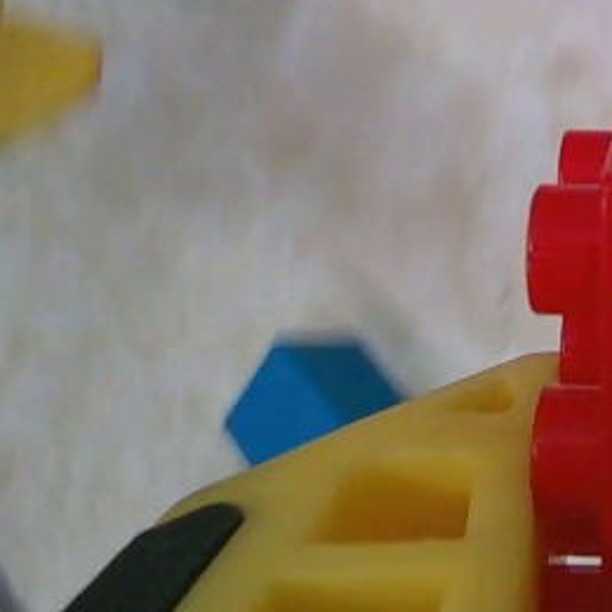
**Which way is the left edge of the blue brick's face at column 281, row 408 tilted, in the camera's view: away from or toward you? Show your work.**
Normal (right, down, forward): x=-0.75, y=-0.05, z=-0.66
Result: Away

